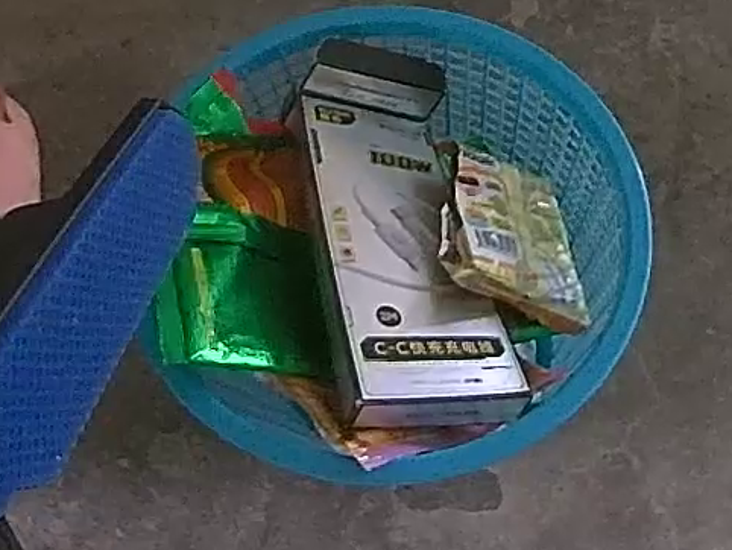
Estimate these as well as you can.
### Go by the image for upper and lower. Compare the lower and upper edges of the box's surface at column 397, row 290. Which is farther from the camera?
upper

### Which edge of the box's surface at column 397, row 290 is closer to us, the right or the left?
left

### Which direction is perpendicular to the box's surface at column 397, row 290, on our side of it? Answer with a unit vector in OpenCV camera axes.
(0.27, -0.59, -0.76)

